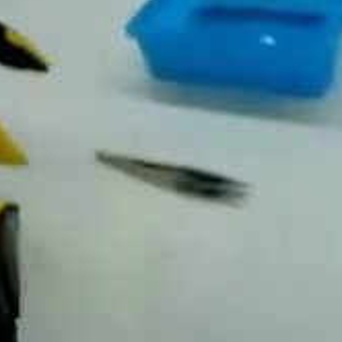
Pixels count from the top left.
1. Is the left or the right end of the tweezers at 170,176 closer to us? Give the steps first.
Ends: right 246,193; left 95,156
Axis, left to right (right, down, forward): x=0.86, y=0.20, z=-0.48
Result: right
